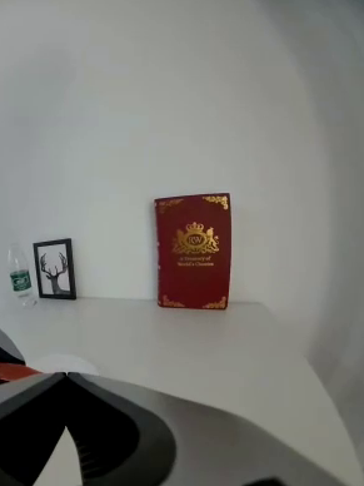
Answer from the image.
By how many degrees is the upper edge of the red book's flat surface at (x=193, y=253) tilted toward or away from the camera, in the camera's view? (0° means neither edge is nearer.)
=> toward the camera by 8 degrees
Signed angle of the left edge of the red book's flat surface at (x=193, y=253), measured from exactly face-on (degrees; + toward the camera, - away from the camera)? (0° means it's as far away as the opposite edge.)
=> 4
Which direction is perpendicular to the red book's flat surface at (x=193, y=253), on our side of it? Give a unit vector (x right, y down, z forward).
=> x=0.01, y=0.09, z=-1.00
